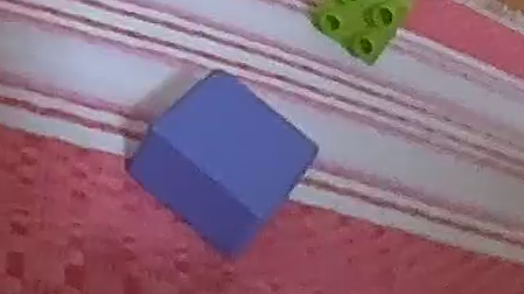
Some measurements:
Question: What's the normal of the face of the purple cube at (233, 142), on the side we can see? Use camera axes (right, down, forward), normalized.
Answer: x=0.46, y=-0.62, z=-0.64

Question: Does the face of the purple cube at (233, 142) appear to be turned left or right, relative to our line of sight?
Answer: Right.

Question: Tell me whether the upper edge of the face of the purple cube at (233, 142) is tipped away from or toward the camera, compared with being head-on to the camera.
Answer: Away.

